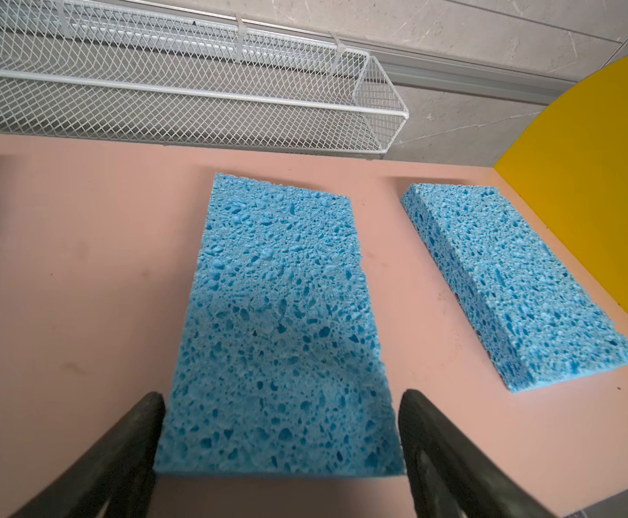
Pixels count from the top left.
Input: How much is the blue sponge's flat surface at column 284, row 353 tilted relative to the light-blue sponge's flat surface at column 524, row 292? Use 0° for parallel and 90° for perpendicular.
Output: 3°
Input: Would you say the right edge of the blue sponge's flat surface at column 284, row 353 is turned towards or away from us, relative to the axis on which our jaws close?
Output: Away
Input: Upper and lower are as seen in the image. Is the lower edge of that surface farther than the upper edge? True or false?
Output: False
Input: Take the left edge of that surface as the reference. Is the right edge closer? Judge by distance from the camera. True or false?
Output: False
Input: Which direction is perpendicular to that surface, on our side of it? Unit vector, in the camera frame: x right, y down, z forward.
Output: x=0.25, y=-0.63, z=-0.73
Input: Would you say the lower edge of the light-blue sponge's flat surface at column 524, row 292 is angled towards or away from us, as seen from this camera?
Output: Towards
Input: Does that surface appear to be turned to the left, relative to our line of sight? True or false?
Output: False
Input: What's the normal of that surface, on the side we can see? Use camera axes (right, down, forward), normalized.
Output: x=0.28, y=-0.59, z=-0.76
